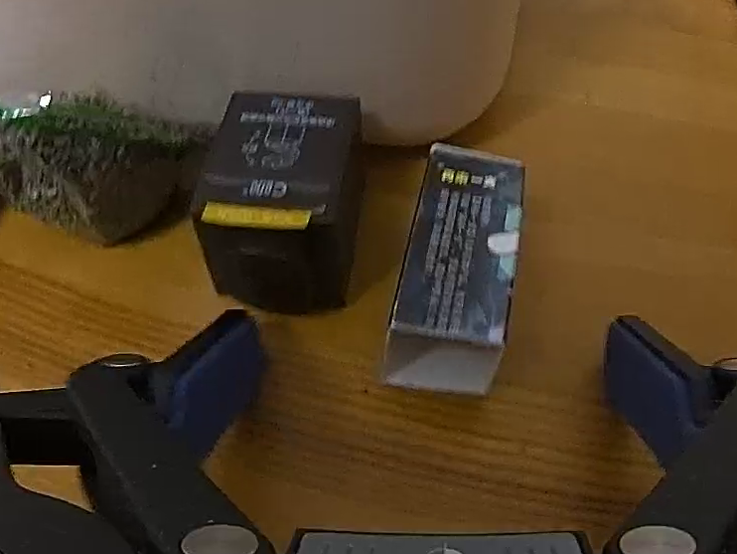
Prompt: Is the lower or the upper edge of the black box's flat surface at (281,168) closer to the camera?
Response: The lower edge.

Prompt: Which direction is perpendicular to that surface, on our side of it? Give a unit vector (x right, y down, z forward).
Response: [-0.04, -0.58, -0.81]

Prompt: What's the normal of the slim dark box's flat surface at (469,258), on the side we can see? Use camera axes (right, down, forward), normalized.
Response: [-0.08, -0.57, -0.82]

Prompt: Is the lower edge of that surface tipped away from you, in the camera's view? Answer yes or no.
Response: No.

